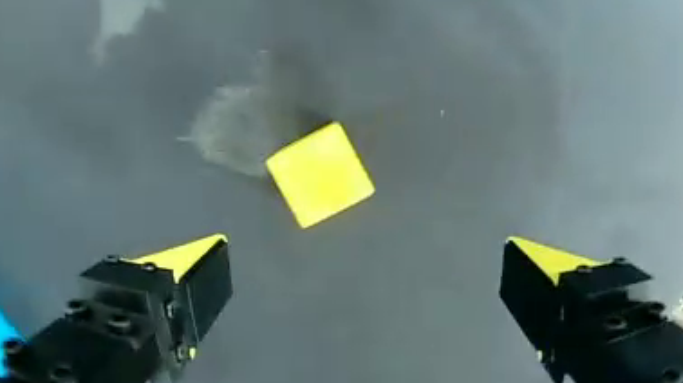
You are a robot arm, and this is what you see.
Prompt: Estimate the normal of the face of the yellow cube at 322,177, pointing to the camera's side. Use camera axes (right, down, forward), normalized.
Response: [-0.01, 0.20, -0.98]

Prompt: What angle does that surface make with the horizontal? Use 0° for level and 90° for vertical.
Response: 3°

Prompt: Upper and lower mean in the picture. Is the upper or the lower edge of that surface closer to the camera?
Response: upper

